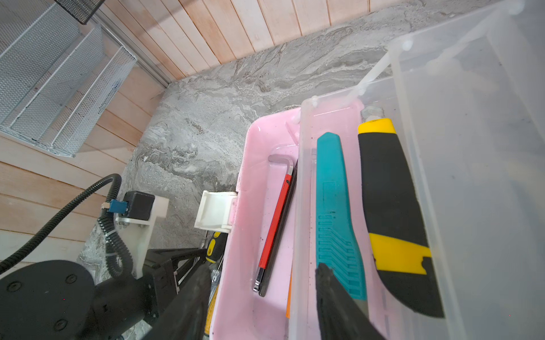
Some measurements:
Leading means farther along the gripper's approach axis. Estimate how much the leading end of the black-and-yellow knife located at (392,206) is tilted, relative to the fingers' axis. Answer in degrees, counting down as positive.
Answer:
-34
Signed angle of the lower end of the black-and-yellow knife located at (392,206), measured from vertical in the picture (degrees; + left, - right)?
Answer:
-12
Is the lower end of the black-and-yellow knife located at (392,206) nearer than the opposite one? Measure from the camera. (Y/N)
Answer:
Y
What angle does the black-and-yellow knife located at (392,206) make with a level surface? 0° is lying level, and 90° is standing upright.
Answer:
3 degrees
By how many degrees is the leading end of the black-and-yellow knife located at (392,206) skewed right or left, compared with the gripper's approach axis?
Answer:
Right by 9 degrees
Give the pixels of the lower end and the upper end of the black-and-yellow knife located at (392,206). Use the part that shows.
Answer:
(415,313) and (373,120)
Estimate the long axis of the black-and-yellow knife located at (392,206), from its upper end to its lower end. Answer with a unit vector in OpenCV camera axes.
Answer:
(-0.09, 0.87, -0.49)
